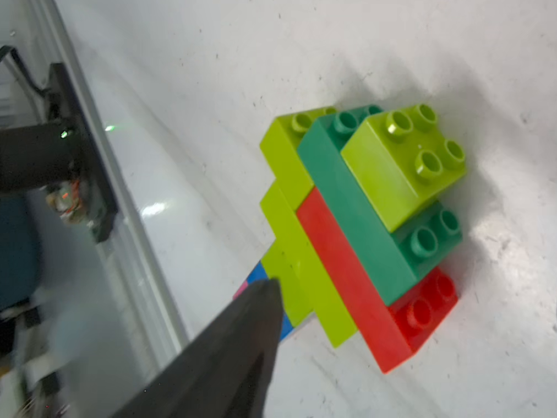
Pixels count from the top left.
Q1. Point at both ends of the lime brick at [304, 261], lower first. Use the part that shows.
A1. [346, 339] and [265, 188]

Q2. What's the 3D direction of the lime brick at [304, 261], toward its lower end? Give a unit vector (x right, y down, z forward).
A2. (0.49, 0.83, -0.27)

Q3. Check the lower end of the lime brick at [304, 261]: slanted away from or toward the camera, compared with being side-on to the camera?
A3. toward the camera

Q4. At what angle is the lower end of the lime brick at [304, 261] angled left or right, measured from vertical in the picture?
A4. 28° right

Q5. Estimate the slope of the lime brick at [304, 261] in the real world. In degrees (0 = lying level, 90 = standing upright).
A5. 1°

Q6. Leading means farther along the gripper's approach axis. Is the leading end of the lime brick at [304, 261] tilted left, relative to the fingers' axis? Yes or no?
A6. yes

